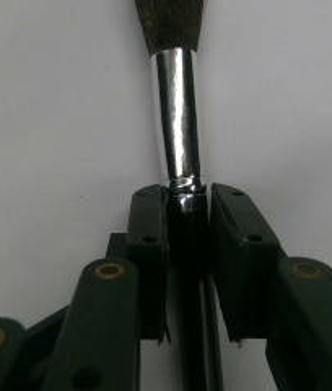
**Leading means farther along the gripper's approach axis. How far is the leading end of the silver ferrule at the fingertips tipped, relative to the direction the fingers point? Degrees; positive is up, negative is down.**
75

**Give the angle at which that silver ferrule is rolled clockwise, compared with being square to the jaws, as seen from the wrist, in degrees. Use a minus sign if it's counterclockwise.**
-6

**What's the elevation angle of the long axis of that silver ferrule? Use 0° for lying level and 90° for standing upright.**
4°

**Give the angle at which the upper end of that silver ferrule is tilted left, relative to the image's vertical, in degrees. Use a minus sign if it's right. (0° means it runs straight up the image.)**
5

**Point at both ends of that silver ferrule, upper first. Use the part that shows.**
column 169, row 48 and column 185, row 211

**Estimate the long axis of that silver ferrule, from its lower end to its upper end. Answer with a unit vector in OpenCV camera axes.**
[-0.10, -0.99, -0.04]

